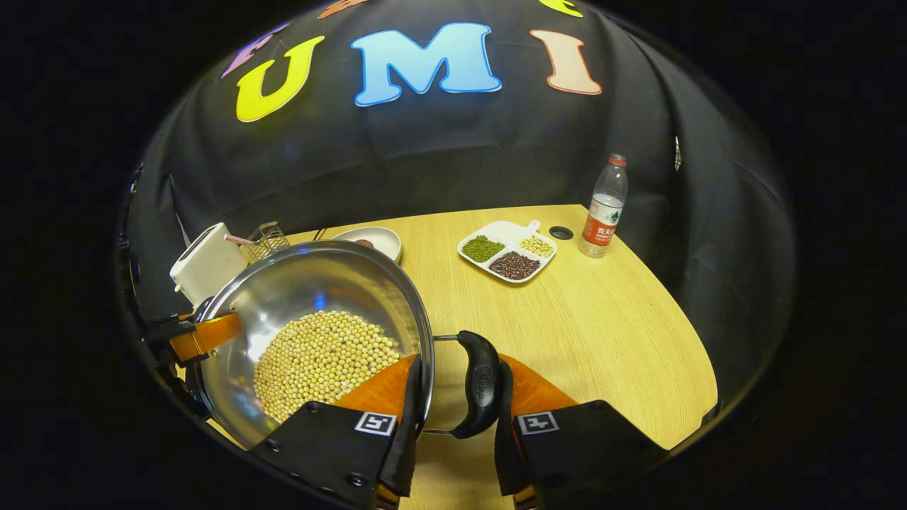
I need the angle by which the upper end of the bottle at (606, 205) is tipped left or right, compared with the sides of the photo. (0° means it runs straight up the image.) right by 16°
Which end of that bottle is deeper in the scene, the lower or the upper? lower
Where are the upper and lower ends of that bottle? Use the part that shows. (617, 154) and (589, 256)
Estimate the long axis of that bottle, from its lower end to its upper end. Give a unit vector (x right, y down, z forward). [0.04, -0.86, -0.51]
